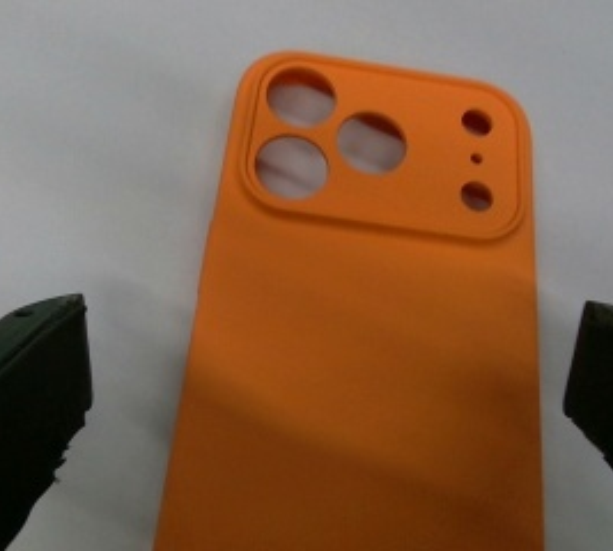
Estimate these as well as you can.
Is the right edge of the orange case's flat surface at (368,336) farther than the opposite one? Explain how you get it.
Normal (right, down, forward): (0.12, -0.27, -0.96)
Result: yes

